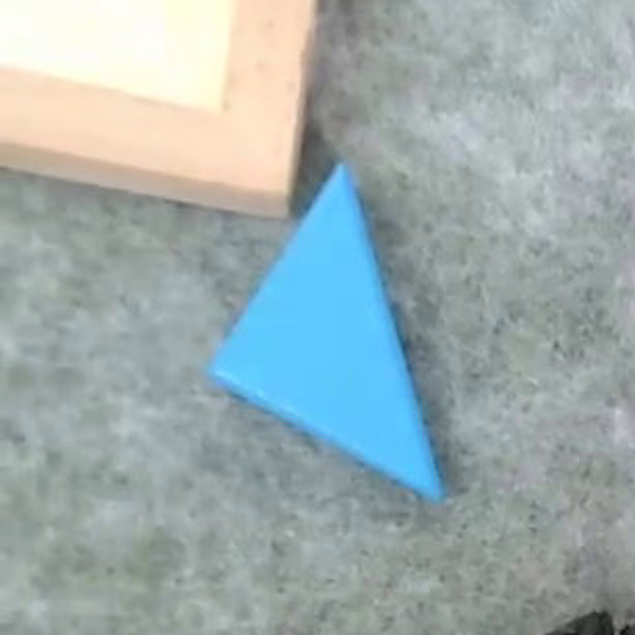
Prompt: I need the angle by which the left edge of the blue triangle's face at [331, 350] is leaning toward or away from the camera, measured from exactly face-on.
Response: 0 degrees.

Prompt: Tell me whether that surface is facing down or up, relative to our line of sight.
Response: Up.

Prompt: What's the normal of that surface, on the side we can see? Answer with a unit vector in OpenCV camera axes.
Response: [0.00, -0.23, -0.97]

